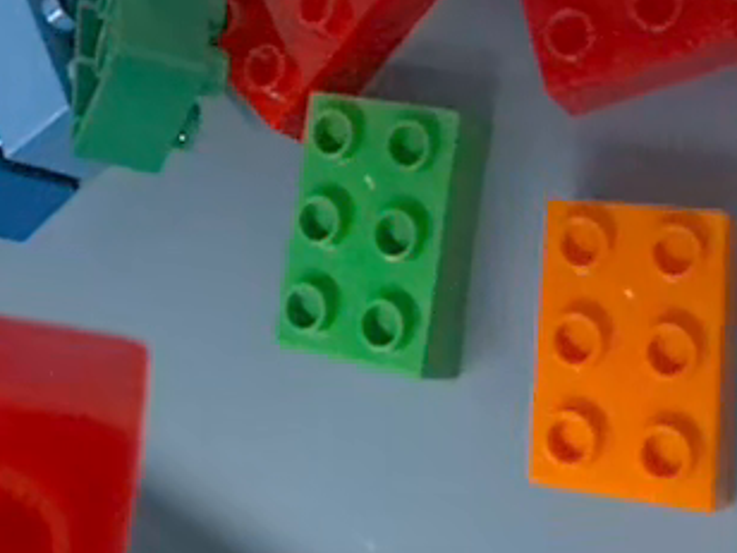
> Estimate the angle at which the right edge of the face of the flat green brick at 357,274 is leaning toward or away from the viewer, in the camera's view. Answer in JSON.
{"direction": "toward", "degrees": 22}
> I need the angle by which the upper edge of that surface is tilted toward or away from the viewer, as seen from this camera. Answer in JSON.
{"direction": "none", "degrees": 0}
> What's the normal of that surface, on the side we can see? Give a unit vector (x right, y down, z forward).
(-0.36, 0.00, -0.93)
